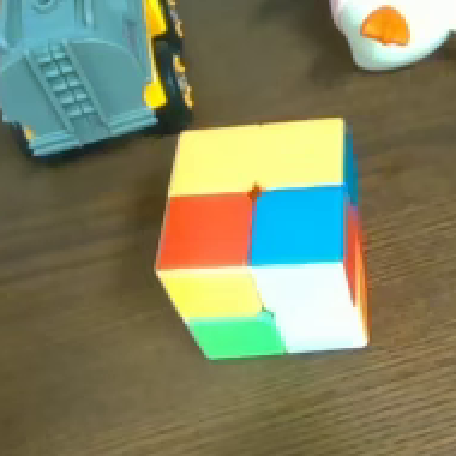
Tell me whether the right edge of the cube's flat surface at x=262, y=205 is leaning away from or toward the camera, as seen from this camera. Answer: toward
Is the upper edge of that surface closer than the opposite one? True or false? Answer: false
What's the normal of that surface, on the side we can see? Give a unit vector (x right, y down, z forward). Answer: x=-0.25, y=-0.55, z=-0.80
